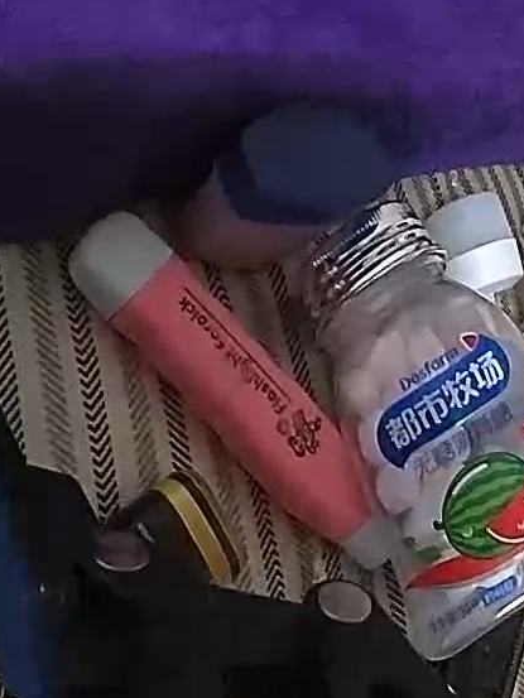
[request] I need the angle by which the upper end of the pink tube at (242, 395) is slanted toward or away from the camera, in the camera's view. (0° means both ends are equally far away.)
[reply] 14 deg toward
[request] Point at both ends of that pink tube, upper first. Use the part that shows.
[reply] (88, 232) and (385, 563)
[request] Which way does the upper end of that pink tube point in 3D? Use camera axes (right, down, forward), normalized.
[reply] x=-0.68, y=-0.71, z=-0.20
